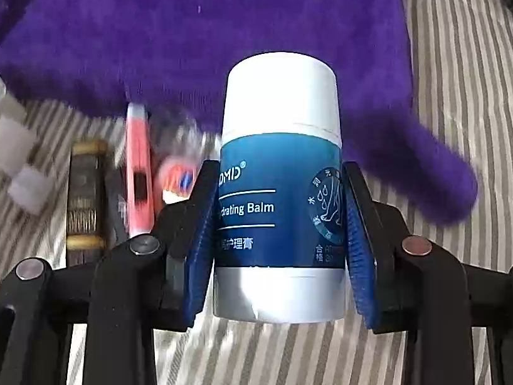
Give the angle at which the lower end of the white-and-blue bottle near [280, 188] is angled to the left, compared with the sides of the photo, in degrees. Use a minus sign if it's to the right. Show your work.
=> Ends: lower [276, 322]; upper [283, 52]
Result: 1
